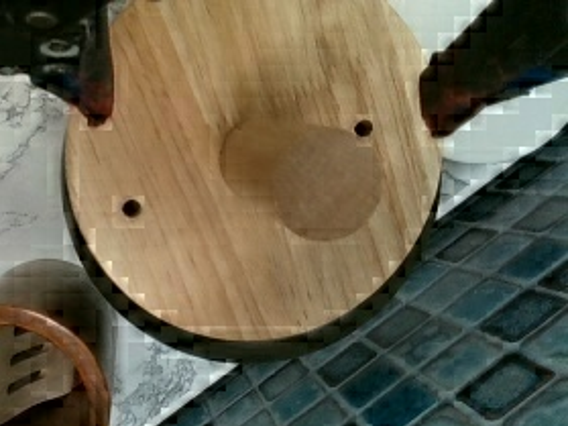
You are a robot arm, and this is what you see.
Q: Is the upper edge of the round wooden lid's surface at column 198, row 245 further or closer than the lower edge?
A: Closer.
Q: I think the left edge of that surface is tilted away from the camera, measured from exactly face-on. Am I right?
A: No.
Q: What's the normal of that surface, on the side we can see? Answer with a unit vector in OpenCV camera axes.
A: (0.29, 0.16, -0.94)
